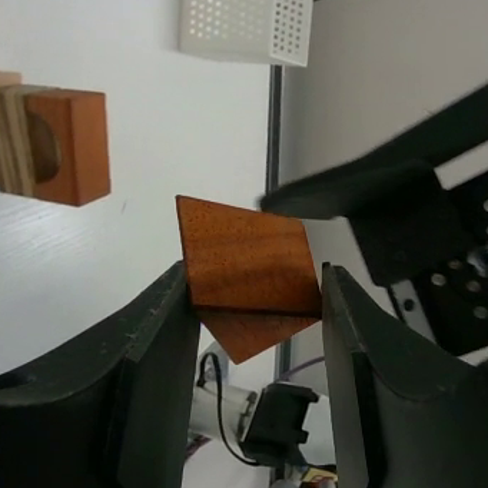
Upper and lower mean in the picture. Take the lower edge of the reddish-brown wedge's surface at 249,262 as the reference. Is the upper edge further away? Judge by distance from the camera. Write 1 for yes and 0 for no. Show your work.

Normal (right, down, forward): x=0.45, y=-0.45, z=-0.77
Result: 1

